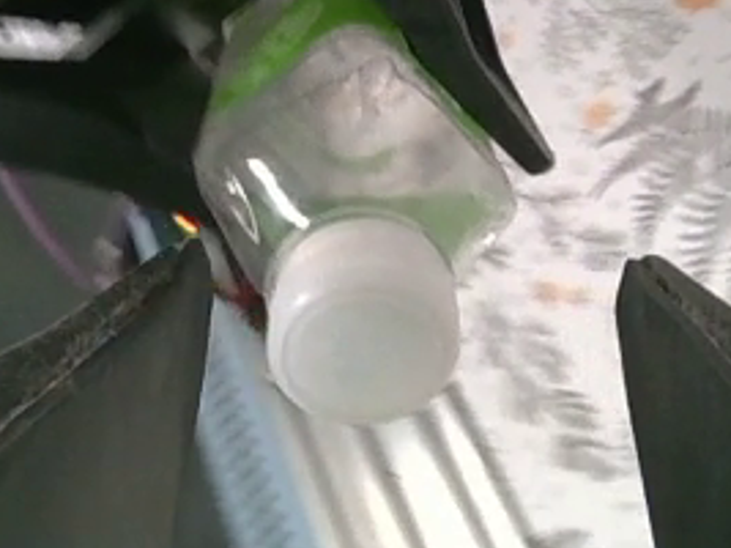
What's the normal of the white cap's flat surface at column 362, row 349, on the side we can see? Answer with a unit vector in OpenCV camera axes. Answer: x=0.00, y=0.37, z=-0.93
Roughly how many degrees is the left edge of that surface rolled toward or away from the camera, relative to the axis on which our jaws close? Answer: Toward the camera by 3°
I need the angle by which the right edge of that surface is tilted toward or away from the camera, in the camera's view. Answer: 0°
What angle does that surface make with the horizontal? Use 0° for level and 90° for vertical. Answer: 51°
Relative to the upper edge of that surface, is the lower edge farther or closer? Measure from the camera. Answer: Farther
